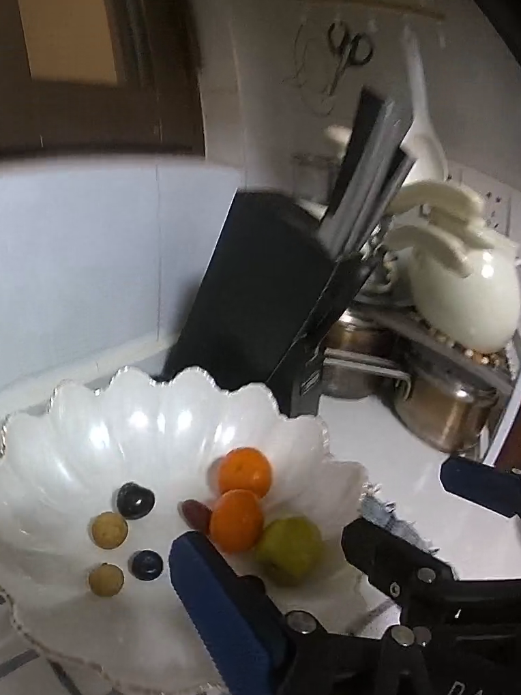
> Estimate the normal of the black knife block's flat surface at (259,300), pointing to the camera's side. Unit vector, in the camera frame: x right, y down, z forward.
[-0.51, 0.24, -0.82]
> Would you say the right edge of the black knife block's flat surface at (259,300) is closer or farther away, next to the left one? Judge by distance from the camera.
closer
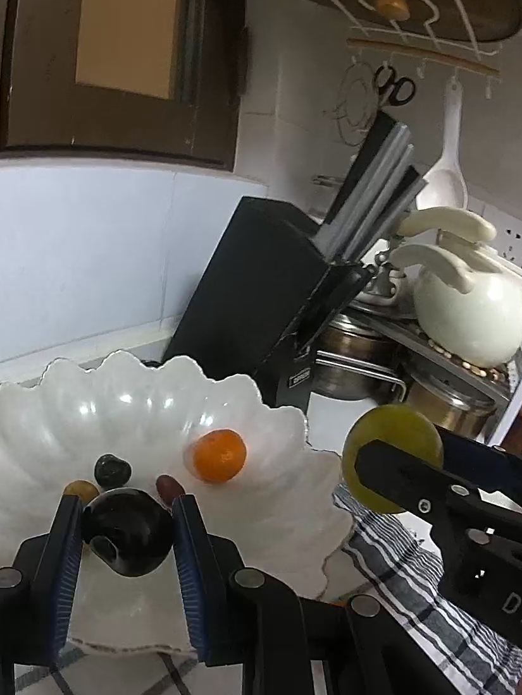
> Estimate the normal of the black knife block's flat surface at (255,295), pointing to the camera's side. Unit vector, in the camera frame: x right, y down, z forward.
[-0.57, 0.19, -0.80]
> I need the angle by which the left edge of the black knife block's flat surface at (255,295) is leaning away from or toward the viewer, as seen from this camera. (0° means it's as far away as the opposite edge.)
36° away from the viewer
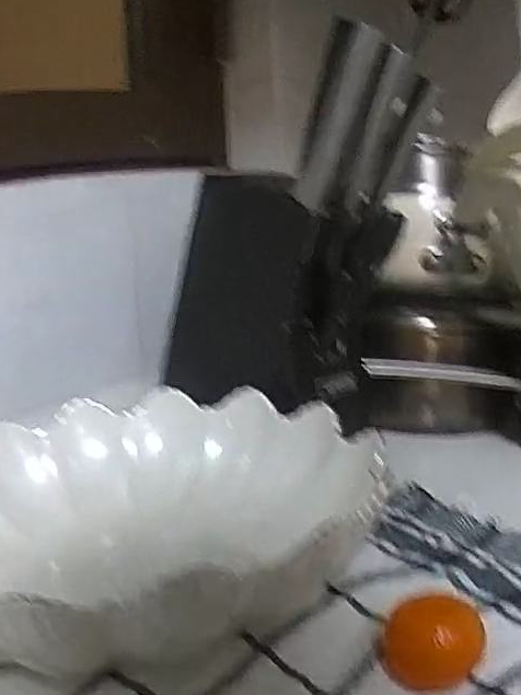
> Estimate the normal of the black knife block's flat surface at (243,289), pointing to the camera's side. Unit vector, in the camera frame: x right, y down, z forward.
[-0.69, 0.14, -0.71]
